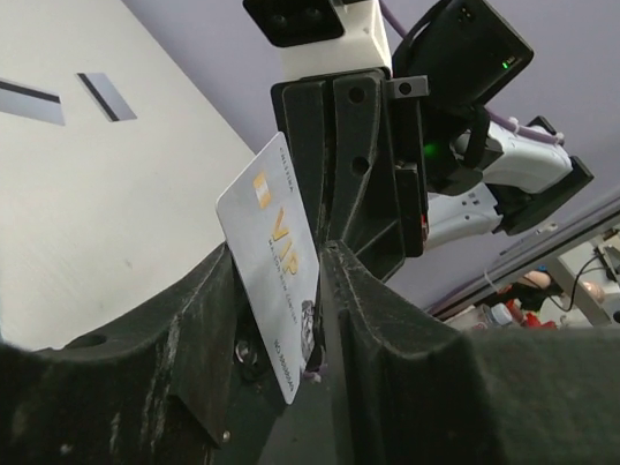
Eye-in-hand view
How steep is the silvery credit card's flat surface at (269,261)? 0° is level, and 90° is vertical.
32°
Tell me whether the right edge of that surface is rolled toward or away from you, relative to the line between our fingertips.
away
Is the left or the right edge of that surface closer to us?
left
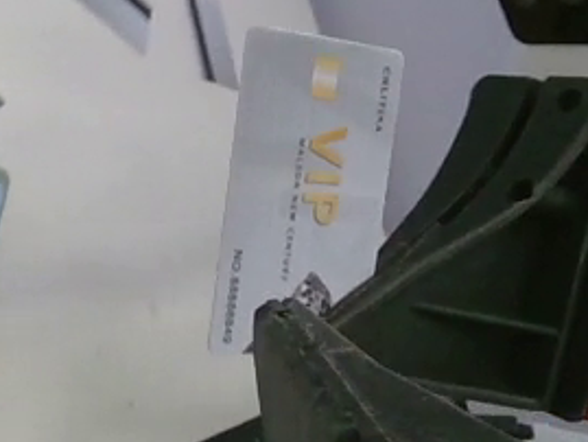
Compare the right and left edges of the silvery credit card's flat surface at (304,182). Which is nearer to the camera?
left
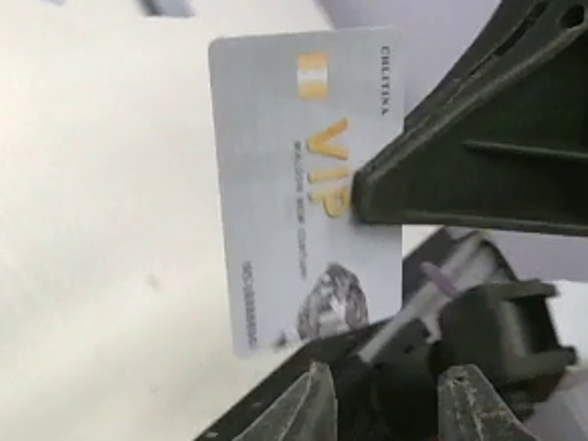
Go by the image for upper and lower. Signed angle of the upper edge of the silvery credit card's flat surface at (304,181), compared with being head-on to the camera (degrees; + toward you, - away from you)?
18
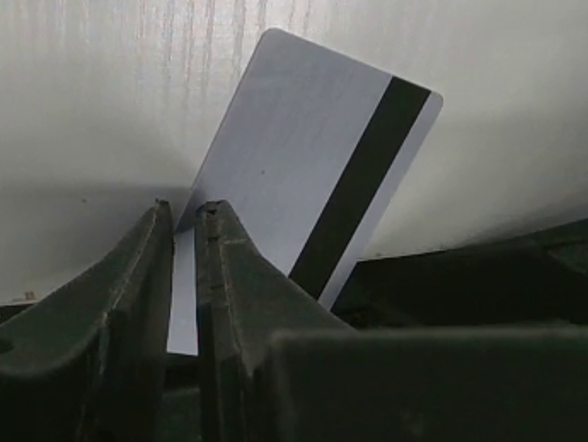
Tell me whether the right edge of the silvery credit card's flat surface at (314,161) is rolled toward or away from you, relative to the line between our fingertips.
away
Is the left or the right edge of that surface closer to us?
left
